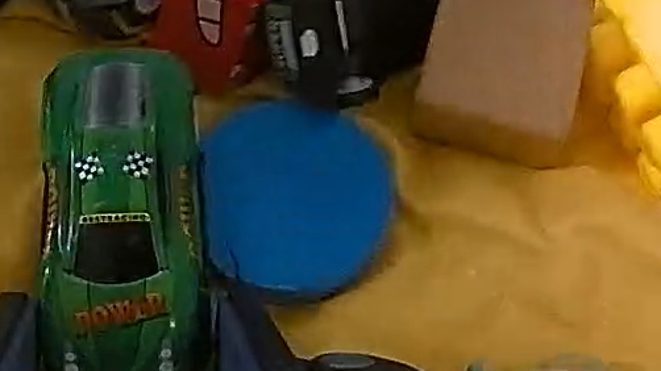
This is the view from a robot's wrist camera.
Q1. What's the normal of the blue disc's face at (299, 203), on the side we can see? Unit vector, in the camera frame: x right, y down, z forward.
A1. (0.05, -0.41, -0.91)

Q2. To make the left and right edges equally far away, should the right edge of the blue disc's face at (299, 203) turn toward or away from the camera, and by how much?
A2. turn it 1 degree toward the camera

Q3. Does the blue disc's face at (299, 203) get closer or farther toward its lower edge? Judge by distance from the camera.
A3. closer

